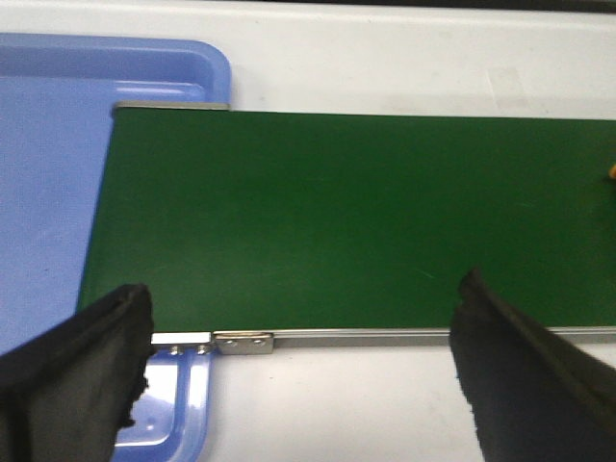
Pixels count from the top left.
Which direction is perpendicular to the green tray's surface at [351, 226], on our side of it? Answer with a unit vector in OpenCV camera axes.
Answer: x=0.07, y=-0.36, z=-0.93
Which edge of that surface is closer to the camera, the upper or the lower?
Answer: Lower.
